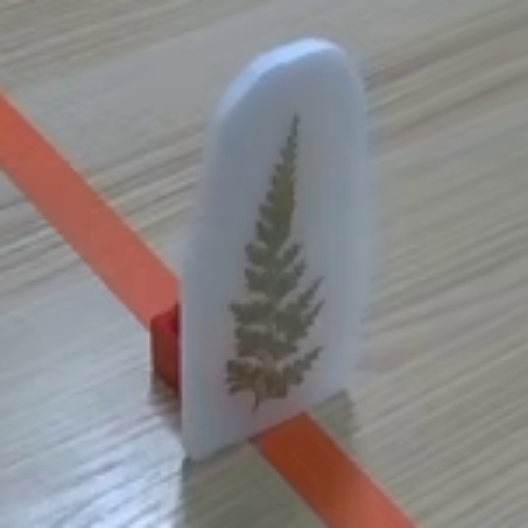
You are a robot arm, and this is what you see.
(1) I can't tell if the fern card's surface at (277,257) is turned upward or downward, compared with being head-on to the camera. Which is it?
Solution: Downward
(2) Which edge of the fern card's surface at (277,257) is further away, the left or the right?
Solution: The right edge
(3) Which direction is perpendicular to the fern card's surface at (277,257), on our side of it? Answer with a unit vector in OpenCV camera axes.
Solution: (0.54, 0.58, -0.61)
